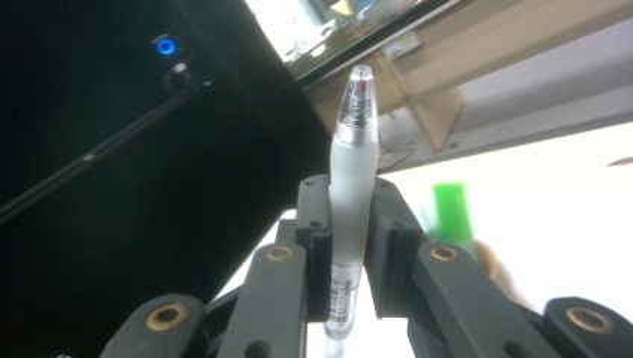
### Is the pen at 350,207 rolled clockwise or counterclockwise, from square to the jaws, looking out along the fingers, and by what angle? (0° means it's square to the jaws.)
clockwise by 1°

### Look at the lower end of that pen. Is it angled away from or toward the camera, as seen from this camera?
away

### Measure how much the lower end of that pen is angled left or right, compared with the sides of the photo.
left by 4°

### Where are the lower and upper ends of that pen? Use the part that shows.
338,357 and 361,66

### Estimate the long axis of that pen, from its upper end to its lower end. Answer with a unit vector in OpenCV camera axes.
x=-0.03, y=0.93, z=0.38

